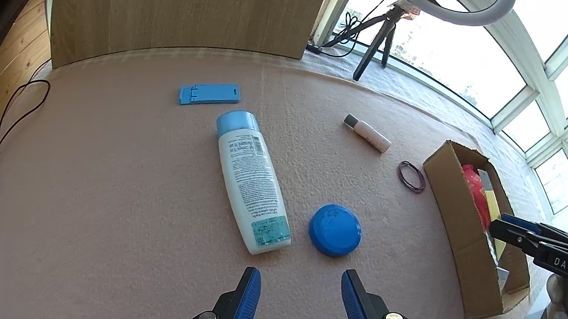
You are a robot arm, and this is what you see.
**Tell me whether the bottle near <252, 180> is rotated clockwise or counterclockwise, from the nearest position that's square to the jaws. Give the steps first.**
Ends: upper <234, 110>; lower <273, 251>
Axis, lower to upper (right, down, forward): x=-0.29, y=-0.83, z=0.47
Fingers: x=0.06, y=-0.04, z=1.00
Result: Counterclockwise

